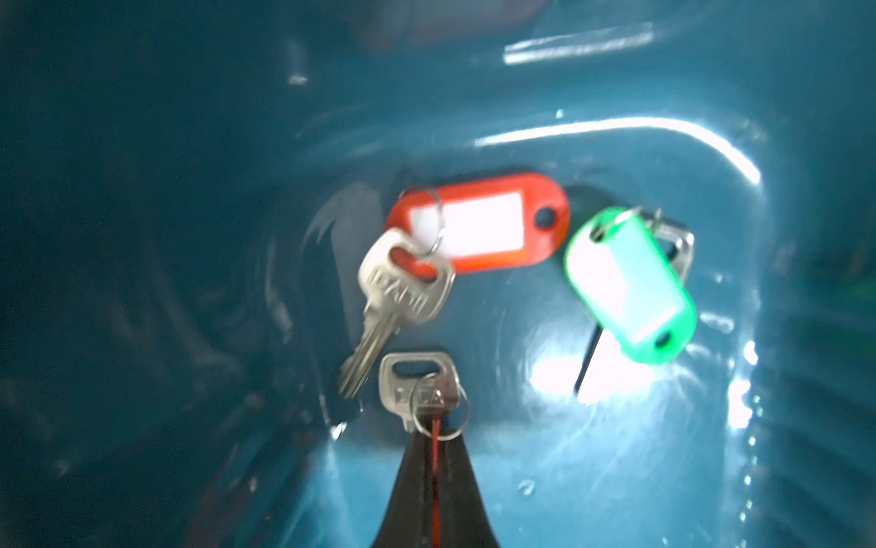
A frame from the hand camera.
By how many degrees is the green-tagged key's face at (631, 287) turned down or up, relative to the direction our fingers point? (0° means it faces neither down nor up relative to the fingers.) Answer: 7° up
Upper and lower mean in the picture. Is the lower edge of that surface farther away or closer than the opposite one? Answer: farther away
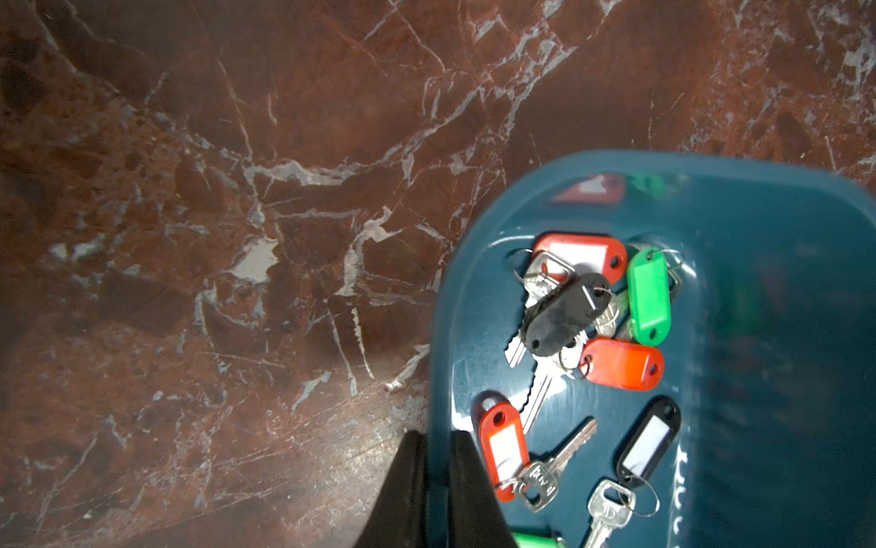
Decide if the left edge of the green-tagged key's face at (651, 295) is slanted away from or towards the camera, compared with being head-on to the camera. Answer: towards
